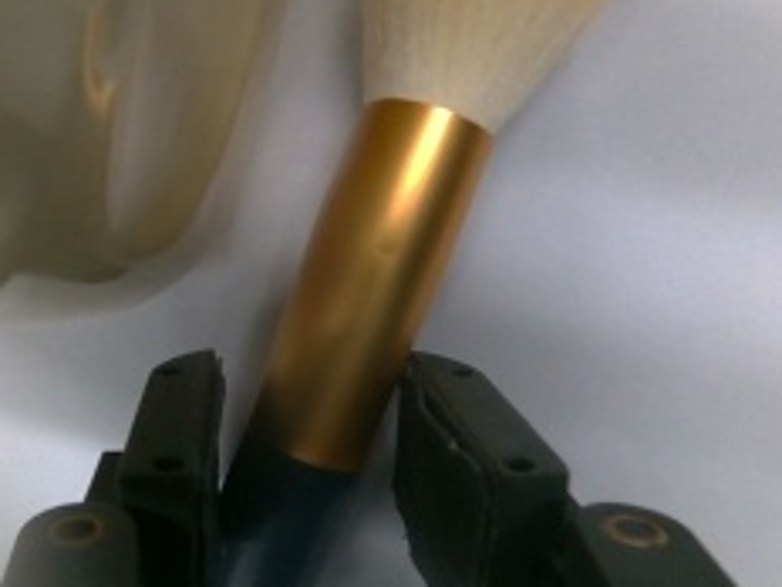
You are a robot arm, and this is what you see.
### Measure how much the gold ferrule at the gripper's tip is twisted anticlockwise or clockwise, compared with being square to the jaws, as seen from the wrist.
20° clockwise

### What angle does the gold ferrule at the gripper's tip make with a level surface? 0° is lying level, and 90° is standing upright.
6°

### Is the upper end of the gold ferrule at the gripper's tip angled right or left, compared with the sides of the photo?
Right

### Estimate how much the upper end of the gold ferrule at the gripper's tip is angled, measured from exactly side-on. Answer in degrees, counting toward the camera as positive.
4

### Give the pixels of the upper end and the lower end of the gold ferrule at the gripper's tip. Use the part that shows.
(x=441, y=109) and (x=294, y=457)

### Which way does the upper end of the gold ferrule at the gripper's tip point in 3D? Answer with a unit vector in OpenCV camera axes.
x=0.38, y=-0.92, z=-0.06

